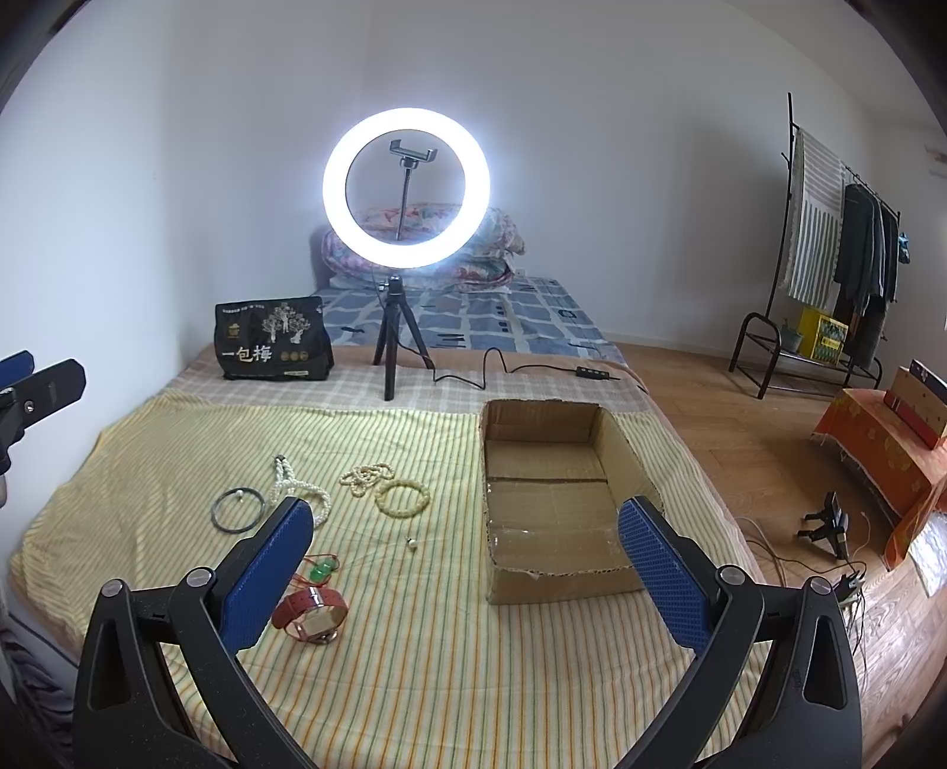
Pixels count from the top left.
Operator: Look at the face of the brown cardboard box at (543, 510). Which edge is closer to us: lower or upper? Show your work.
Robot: Normal (right, down, forward): (0.05, -0.88, -0.47)
Result: lower
